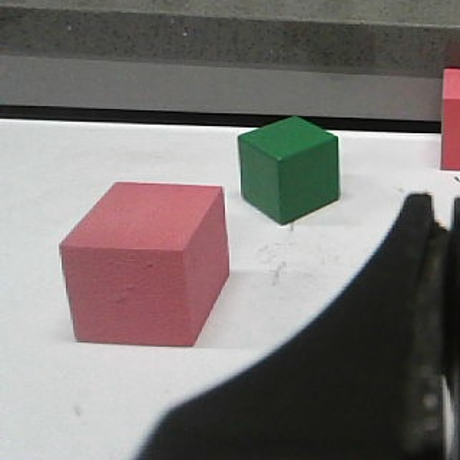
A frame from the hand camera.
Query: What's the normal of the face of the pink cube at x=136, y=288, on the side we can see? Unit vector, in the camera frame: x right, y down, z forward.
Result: x=-0.25, y=0.55, z=-0.79
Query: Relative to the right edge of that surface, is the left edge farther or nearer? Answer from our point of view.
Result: Farther.
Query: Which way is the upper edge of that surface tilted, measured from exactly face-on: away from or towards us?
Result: Towards us.
